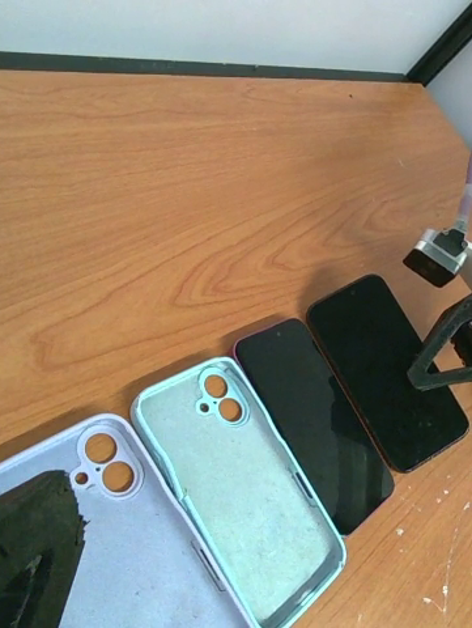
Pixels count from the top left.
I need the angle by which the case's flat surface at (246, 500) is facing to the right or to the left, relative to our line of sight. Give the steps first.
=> Normal (right, down, forward): [0.44, -0.45, -0.77]
Result: 28 deg right
